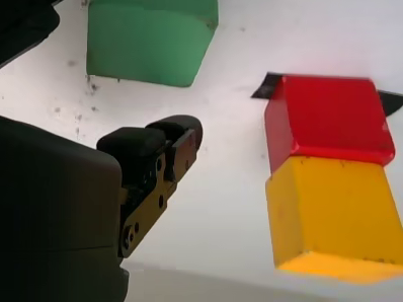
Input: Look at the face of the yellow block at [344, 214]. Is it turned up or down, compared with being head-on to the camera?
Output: Up
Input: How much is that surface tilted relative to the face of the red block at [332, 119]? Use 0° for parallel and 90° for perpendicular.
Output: 4 degrees
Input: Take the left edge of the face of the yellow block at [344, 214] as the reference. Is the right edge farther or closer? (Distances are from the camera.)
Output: Farther
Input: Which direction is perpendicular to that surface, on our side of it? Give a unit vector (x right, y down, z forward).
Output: x=0.16, y=-0.41, z=-0.90
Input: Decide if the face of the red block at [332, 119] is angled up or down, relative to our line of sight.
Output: Up
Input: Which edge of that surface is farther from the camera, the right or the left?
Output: Right
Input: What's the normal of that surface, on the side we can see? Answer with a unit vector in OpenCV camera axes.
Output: x=0.10, y=-0.43, z=-0.90
